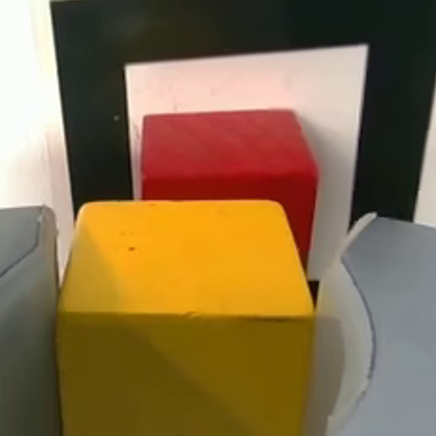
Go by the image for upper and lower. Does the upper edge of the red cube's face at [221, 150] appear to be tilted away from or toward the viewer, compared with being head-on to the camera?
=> away
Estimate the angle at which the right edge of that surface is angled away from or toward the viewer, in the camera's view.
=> 4° away
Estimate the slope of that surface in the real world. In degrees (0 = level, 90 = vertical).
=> 89°
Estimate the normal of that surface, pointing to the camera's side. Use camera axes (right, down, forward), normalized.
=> [0.03, -0.88, -0.48]
